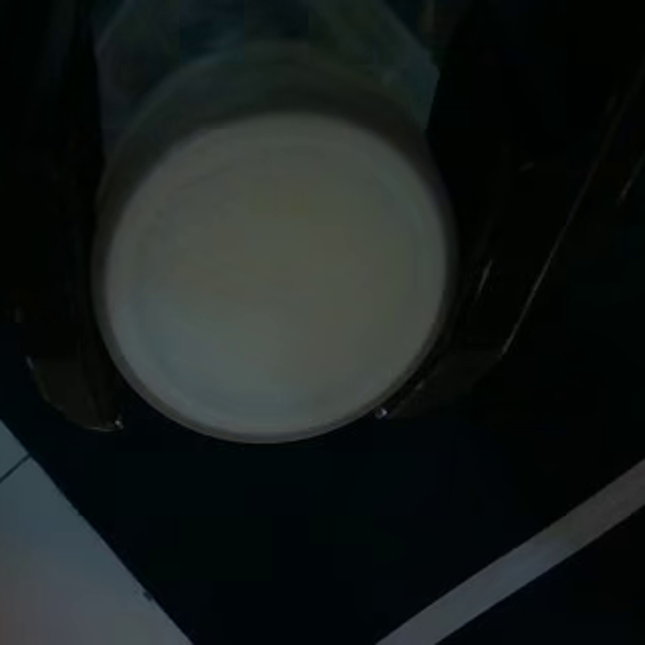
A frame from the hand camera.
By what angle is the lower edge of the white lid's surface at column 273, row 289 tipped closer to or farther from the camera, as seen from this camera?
25° farther.

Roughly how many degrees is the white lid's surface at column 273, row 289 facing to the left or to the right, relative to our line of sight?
5° right.

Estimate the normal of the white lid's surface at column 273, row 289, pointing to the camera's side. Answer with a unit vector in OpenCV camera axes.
(0.13, 0.45, -0.88)

